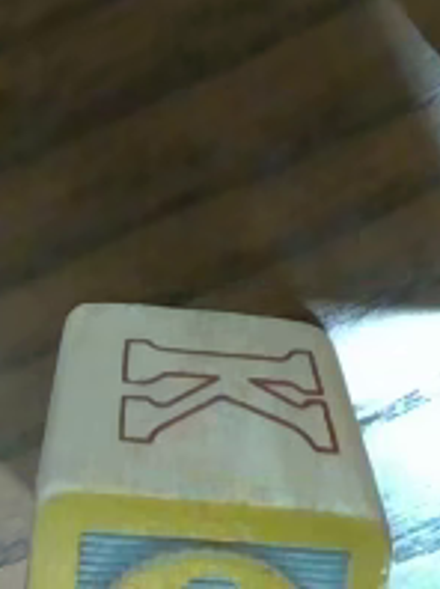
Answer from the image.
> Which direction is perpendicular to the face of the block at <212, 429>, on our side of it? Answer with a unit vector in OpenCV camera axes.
[0.12, -0.86, -0.49]
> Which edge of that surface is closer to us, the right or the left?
left
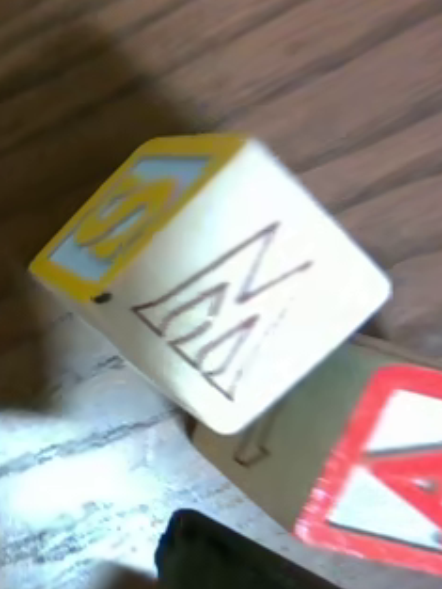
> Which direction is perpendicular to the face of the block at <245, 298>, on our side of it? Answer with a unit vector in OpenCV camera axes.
[0.50, 0.24, -0.83]
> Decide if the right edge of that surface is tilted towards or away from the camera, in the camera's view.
away
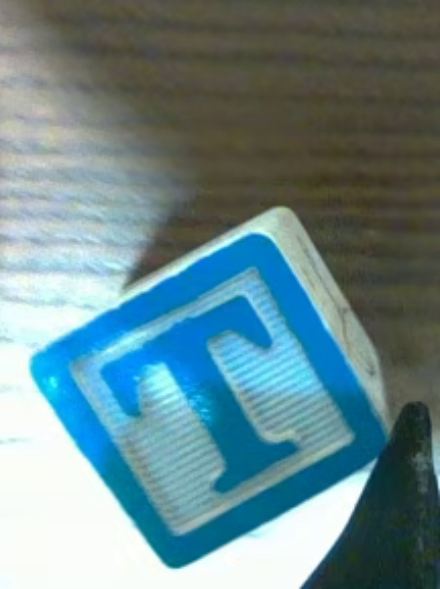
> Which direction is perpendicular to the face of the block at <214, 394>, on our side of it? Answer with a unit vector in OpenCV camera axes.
[-0.17, 0.16, -0.97]
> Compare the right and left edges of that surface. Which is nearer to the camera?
right
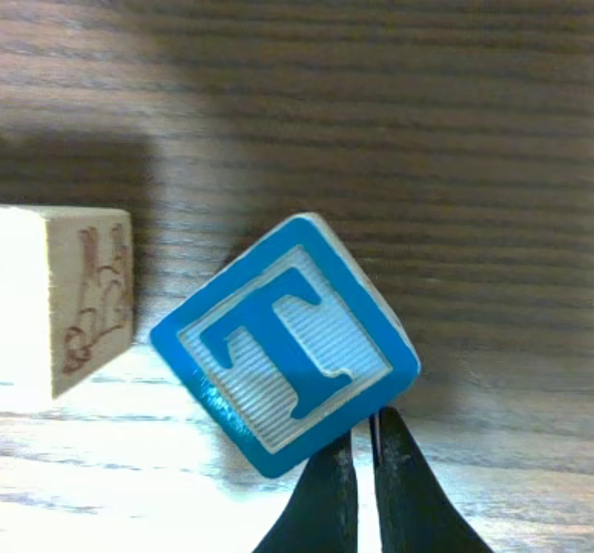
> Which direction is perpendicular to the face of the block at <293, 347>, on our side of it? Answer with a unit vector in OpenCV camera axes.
[-0.12, 0.03, -0.99]
